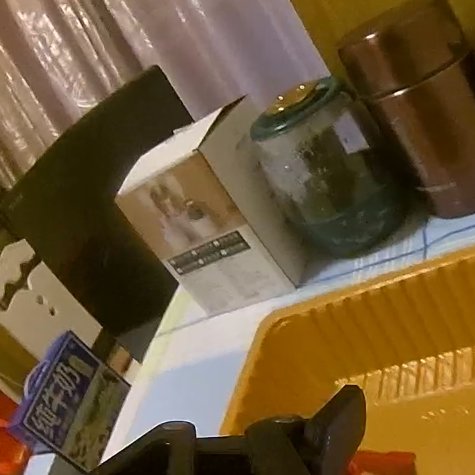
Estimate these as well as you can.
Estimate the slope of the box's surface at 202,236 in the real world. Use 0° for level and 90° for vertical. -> 89°
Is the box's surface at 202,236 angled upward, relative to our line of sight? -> No
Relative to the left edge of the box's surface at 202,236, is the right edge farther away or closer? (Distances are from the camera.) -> Closer
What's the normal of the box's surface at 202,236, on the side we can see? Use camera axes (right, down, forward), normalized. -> (-0.34, 0.61, -0.72)
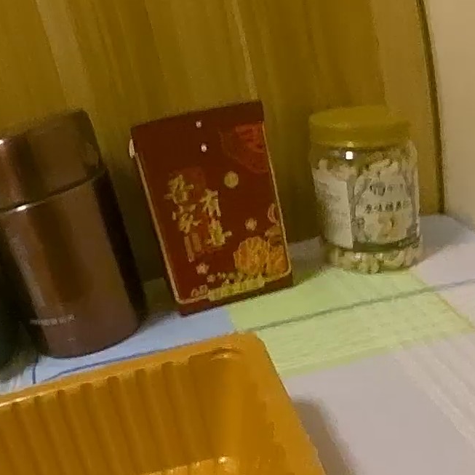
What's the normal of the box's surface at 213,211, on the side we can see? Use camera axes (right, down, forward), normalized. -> (0.28, 0.30, -0.91)
